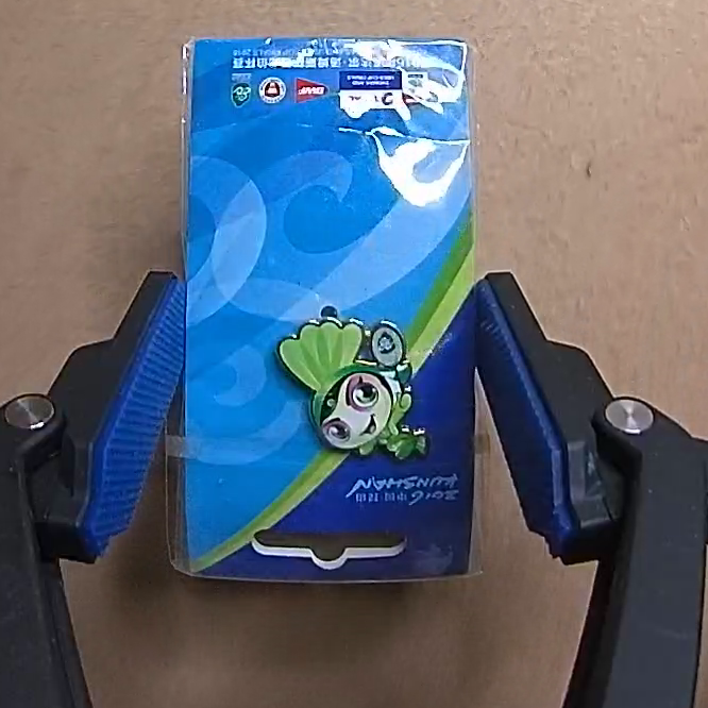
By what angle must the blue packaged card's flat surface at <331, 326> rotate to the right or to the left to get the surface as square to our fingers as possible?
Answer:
Turn it 1 degree right.
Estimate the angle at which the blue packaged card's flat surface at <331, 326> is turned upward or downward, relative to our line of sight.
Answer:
2 degrees down.
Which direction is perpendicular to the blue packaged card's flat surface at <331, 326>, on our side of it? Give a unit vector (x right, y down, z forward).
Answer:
[0.03, 0.07, -1.00]
